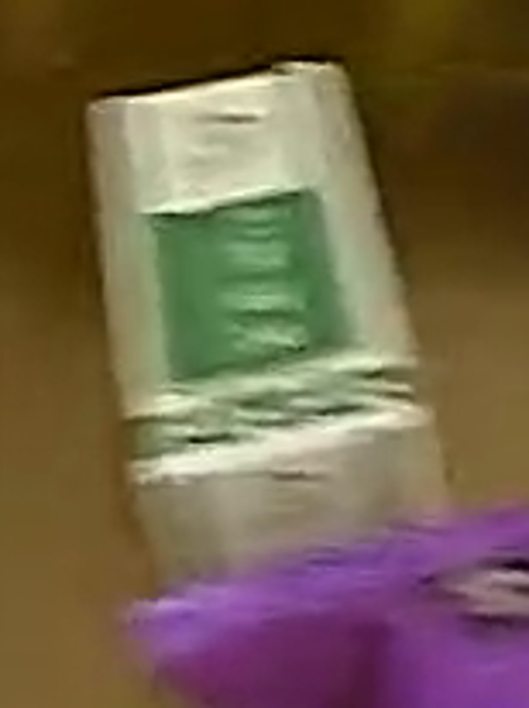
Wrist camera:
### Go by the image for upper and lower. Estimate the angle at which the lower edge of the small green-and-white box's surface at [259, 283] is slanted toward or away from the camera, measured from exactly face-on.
toward by 47 degrees

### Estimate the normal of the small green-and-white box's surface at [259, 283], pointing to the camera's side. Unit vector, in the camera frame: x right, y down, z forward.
(-0.15, -0.70, -0.70)

